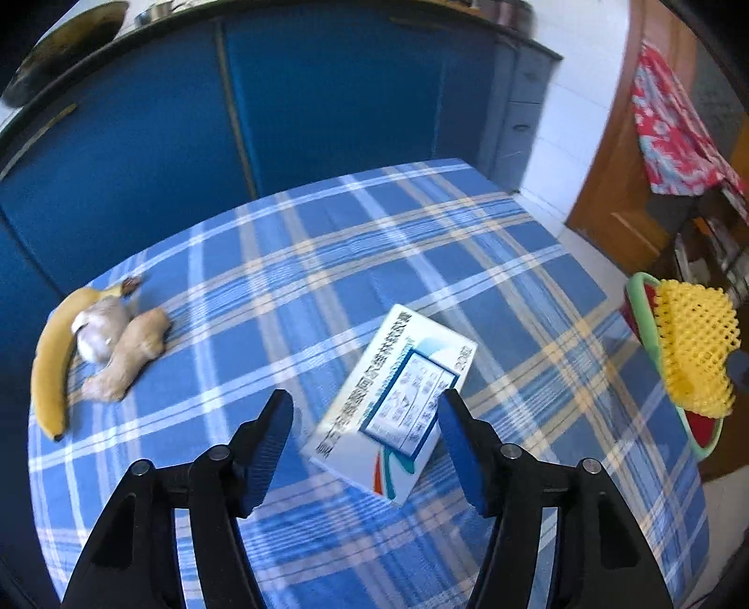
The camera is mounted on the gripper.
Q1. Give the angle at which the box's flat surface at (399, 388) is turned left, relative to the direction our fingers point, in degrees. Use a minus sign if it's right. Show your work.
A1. Normal (right, down, forward): (-0.07, -0.53, -0.84)
Fingers: (-0.03, -0.21, 0.98)
Result: 8

